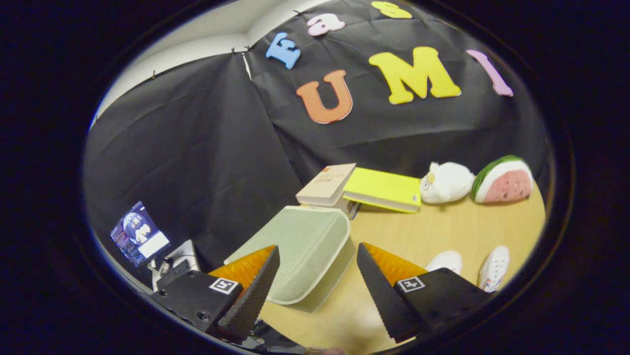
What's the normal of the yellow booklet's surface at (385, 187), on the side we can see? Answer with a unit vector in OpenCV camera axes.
[-0.10, -0.79, -0.60]
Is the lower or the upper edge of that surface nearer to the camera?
The lower edge.
